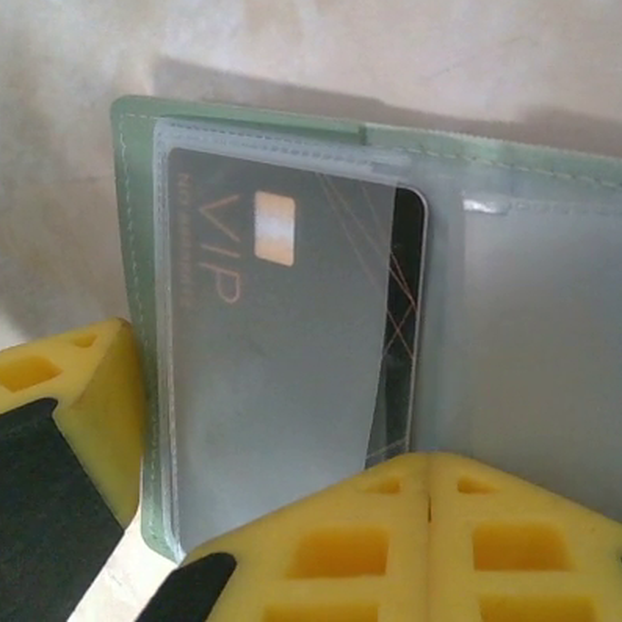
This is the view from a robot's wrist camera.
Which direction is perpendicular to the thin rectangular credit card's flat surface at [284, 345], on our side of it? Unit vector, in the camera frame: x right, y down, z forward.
[-0.64, 0.22, -0.74]
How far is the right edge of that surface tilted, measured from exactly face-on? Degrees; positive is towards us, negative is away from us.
43
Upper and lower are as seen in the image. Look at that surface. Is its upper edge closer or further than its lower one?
Closer.
